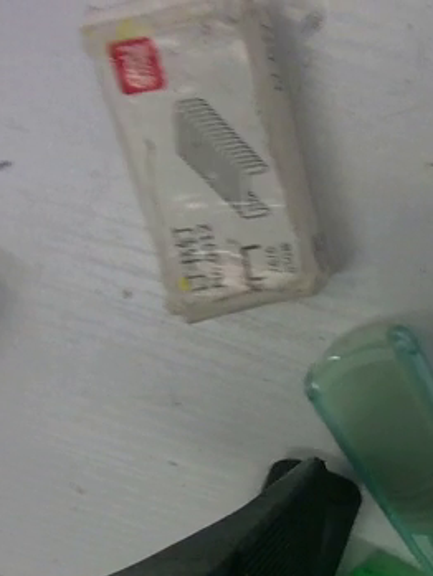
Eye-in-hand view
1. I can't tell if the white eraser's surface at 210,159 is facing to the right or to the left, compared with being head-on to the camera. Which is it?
to the left
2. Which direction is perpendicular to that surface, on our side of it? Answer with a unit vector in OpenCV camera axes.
(-0.35, 0.24, -0.91)
